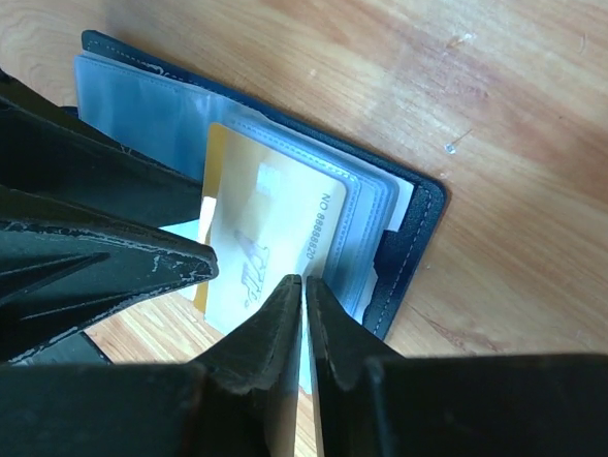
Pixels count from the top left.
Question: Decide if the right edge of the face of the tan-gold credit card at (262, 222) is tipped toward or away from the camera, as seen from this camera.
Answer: toward the camera

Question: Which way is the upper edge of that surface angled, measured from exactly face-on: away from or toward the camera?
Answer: toward the camera

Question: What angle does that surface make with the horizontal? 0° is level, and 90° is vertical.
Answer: 3 degrees

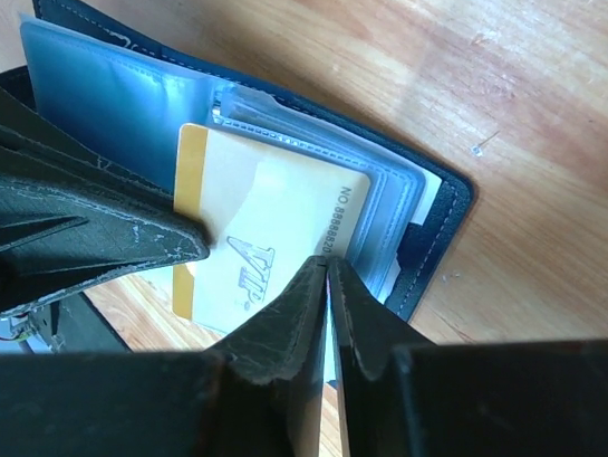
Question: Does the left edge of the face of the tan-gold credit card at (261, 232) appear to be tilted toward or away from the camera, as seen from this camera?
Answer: away from the camera

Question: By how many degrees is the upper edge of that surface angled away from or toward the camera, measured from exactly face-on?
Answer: 38 degrees toward the camera

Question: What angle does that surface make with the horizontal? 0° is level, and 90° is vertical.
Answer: 29 degrees

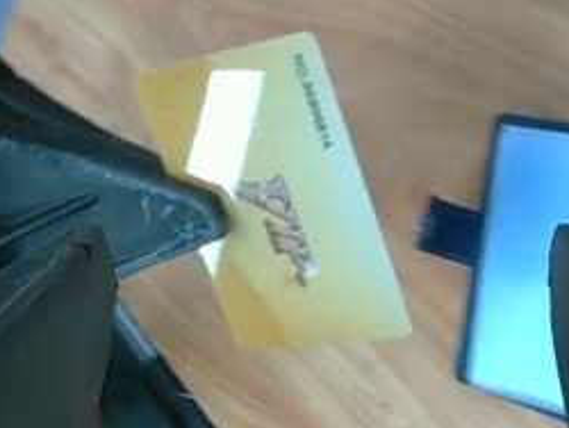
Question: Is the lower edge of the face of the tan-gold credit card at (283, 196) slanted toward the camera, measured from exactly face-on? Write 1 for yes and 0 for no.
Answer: 0

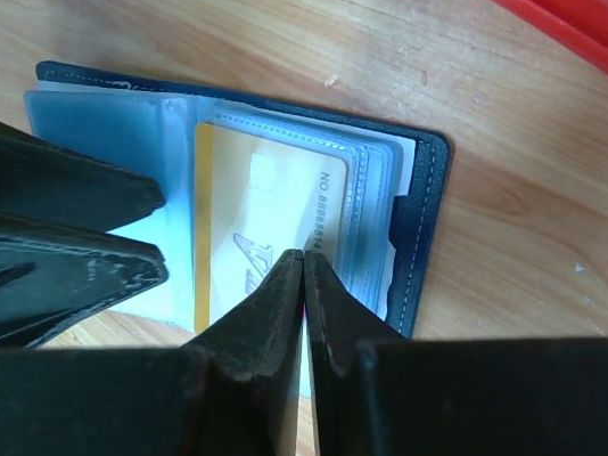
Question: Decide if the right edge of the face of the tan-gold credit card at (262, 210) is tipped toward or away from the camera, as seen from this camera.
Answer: toward the camera

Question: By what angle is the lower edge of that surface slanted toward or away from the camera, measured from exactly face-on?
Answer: 19 degrees away from the camera

